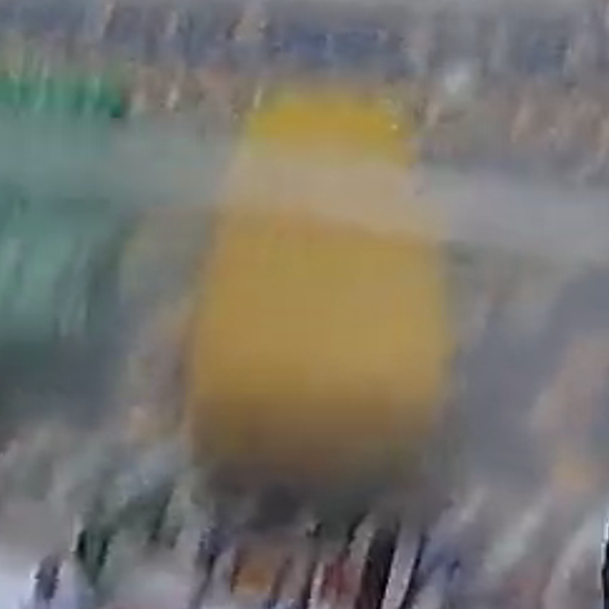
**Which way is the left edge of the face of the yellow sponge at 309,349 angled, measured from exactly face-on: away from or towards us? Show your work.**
Normal (right, down, forward): [-0.21, 0.73, -0.65]
Result: away

